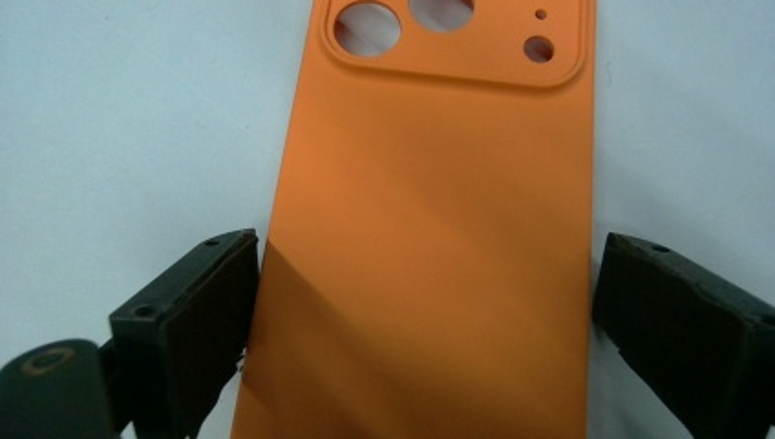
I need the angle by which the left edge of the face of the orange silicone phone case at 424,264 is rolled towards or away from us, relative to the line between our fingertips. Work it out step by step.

Normal (right, down, forward): x=-0.02, y=-0.17, z=-0.98
Line between the fingertips: x=1.00, y=0.01, z=0.01
Result: 1° away from us

